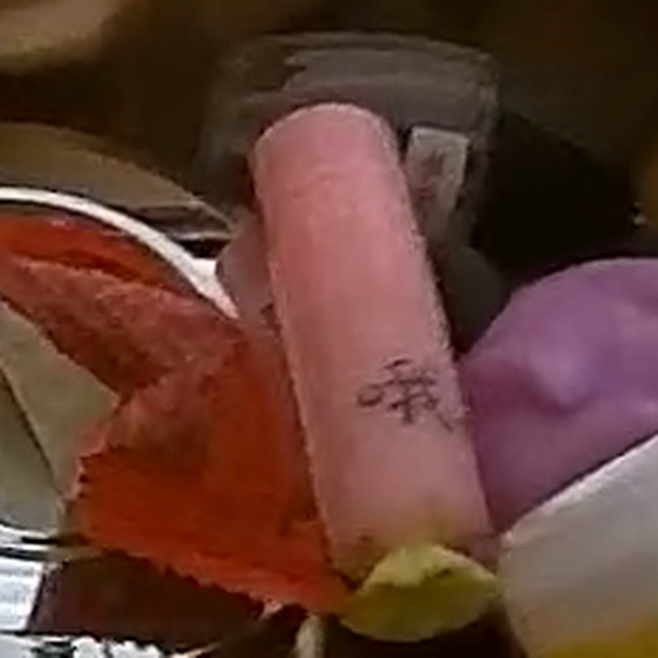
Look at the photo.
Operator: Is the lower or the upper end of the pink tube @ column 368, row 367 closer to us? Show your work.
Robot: Ends: upper column 313, row 105; lower column 419, row 630
Axis, lower to upper (right, down, forward): x=-0.16, y=-0.83, z=0.53
Result: The lower end
